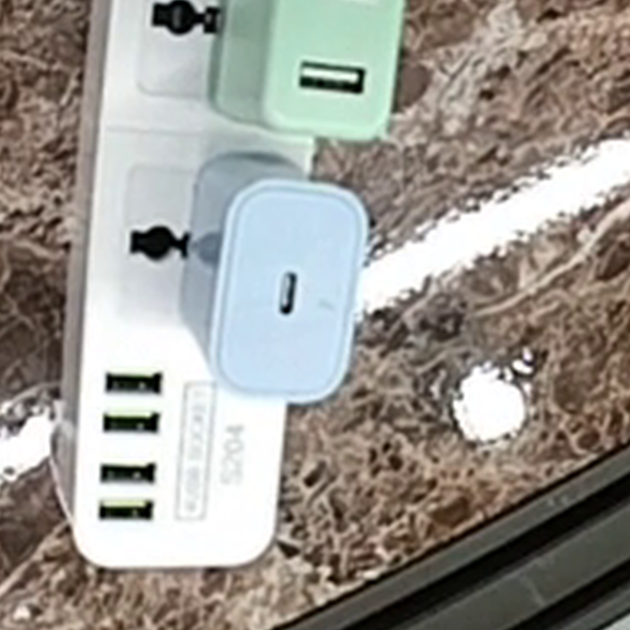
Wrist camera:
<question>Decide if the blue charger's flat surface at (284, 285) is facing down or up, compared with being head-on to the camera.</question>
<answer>down</answer>
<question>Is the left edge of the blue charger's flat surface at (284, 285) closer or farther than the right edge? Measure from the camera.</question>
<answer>closer</answer>
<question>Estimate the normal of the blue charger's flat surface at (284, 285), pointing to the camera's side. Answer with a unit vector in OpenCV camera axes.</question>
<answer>(0.23, 0.24, -0.94)</answer>
